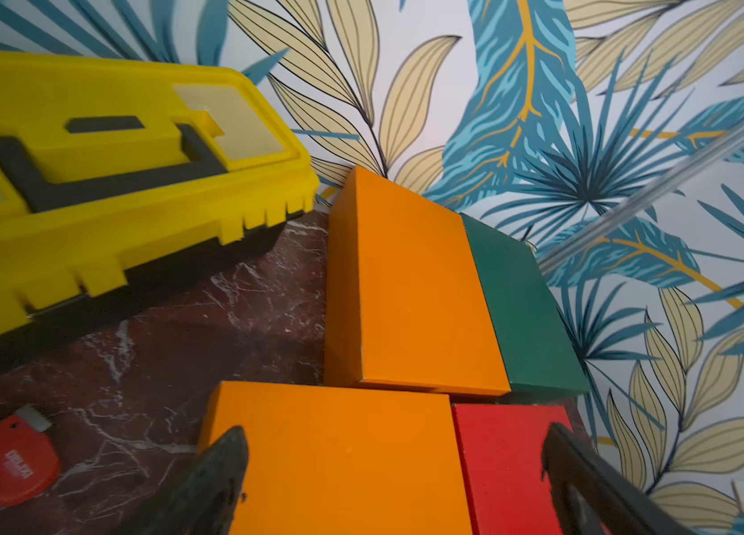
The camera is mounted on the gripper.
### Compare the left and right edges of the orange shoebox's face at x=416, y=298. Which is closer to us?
the left edge

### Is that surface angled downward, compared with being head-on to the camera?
nope

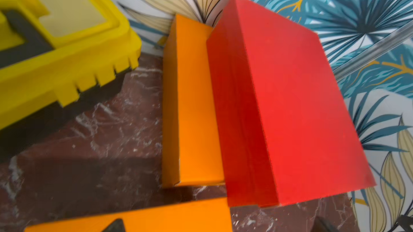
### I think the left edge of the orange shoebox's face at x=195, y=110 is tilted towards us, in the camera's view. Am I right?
yep

